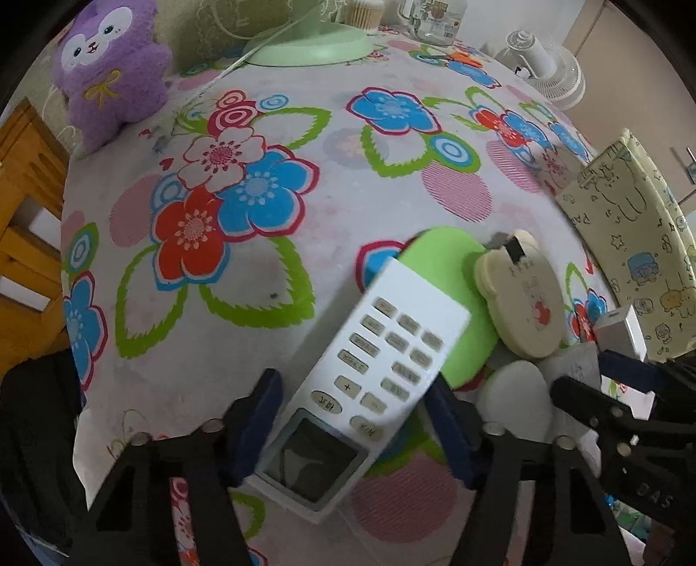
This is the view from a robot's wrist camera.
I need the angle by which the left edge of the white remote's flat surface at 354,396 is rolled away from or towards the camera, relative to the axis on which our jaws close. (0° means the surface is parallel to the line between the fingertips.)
towards by 2 deg
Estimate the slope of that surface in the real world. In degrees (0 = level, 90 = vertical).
2 deg
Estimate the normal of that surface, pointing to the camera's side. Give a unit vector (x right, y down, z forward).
(0.04, -0.35, -0.94)
